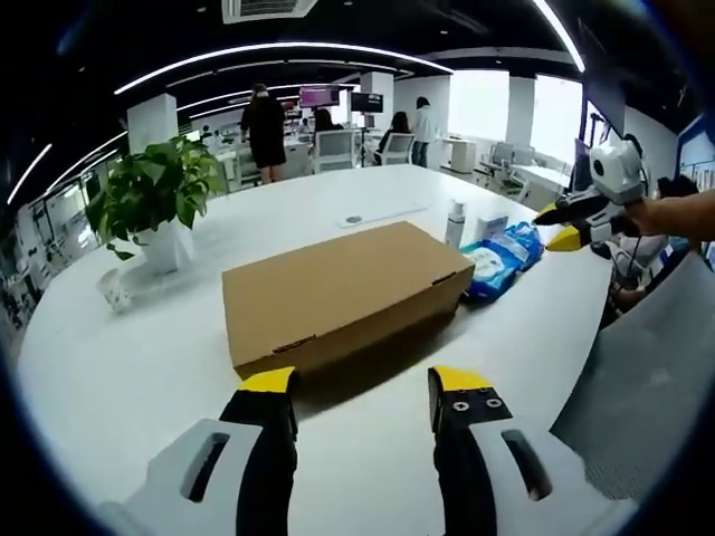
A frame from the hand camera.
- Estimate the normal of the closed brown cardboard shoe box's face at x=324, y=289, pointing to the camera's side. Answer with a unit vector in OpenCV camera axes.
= x=-0.02, y=-0.81, z=-0.59
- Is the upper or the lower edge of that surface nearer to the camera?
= the lower edge
